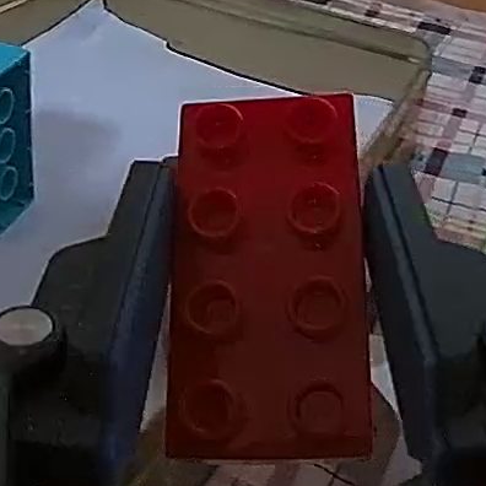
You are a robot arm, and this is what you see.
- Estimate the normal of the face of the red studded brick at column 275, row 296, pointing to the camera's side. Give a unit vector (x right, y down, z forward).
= x=-0.09, y=-0.28, z=-0.95
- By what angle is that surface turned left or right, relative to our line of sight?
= 3° left
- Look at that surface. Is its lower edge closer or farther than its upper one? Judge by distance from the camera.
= closer
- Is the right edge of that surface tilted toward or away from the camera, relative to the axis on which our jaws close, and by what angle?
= 4° toward the camera
